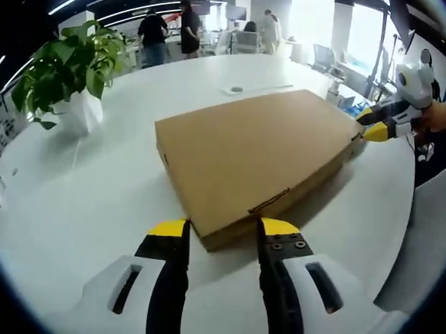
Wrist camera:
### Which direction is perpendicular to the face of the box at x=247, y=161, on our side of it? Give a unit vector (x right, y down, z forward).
(0.01, -0.64, -0.77)

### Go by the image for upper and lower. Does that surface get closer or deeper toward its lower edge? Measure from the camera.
closer

